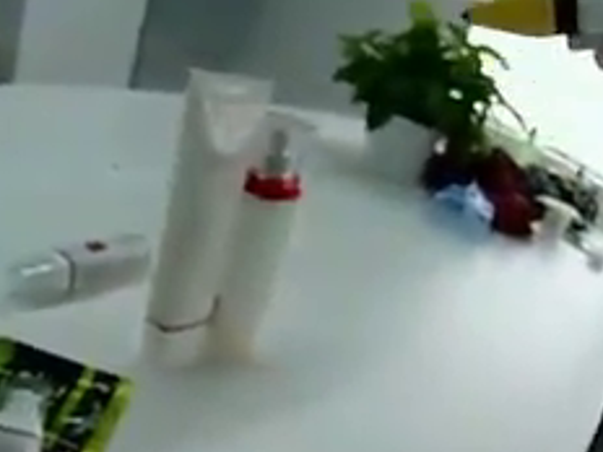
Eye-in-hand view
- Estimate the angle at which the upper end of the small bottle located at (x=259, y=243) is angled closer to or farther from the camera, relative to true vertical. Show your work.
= Ends: upper (x=288, y=129); lower (x=228, y=358)
Axis, lower to upper (right, down, forward): (0.27, -0.93, -0.26)
Up: (0.30, -0.90, -0.32)
Result: farther from the camera by 4°
